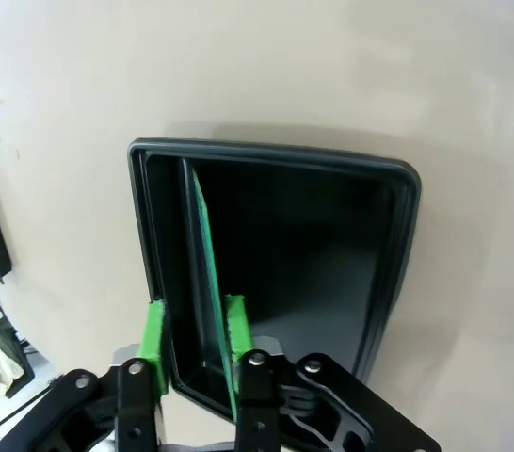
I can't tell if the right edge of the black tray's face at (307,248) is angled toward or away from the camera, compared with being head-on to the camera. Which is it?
toward
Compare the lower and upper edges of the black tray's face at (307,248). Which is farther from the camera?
lower
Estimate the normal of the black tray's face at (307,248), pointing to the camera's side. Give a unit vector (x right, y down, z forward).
[-0.49, 0.36, -0.79]
